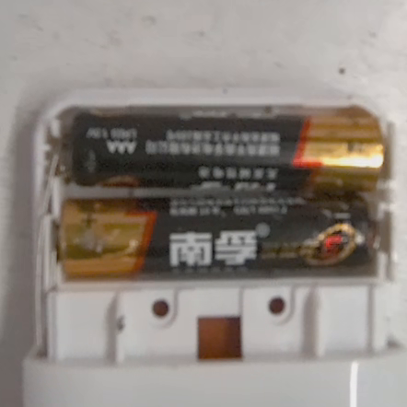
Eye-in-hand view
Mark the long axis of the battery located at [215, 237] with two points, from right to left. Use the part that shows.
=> [376, 233] and [58, 241]
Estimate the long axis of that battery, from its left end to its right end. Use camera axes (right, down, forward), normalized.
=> [1.00, -0.03, 0.08]
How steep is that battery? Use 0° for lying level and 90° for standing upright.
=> 4 deg
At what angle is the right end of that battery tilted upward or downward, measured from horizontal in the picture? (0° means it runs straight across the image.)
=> 1 deg up
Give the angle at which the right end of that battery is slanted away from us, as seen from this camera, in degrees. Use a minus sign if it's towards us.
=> 6
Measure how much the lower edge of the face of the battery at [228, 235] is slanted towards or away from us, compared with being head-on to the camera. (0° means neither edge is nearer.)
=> 2 deg towards
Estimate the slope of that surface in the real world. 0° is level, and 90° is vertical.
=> 8 deg
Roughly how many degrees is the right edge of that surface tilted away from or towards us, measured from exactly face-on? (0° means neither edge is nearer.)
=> 7 deg away
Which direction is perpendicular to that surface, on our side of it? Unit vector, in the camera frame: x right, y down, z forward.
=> [0.08, -0.09, -0.99]
